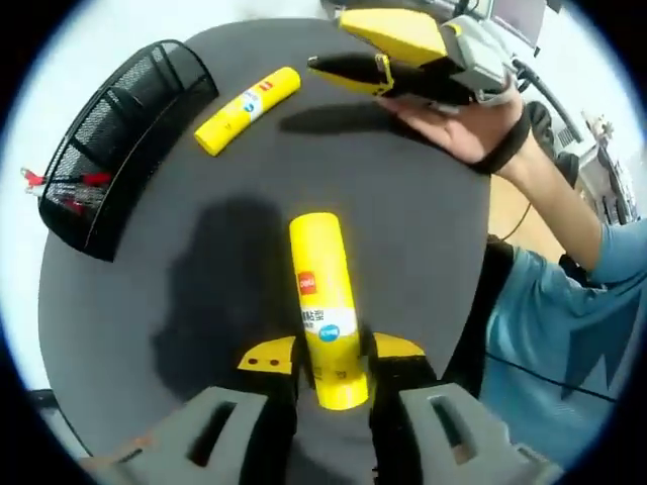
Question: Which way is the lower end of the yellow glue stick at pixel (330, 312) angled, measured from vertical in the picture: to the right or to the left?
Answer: Right

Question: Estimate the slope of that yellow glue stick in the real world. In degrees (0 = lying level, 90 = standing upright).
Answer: 2 deg

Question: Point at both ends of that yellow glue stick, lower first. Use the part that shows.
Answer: (347, 410) and (313, 212)

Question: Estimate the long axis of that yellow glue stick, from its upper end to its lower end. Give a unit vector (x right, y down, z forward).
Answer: (0.16, 0.96, -0.22)

